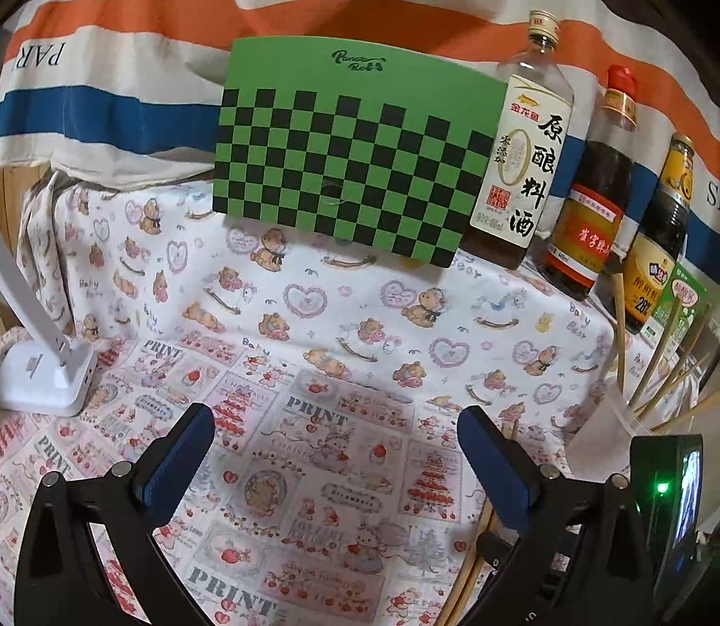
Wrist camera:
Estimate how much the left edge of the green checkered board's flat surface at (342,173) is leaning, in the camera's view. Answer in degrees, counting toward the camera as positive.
-11
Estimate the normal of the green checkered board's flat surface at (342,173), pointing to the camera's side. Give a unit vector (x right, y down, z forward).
(-0.14, 0.55, -0.82)
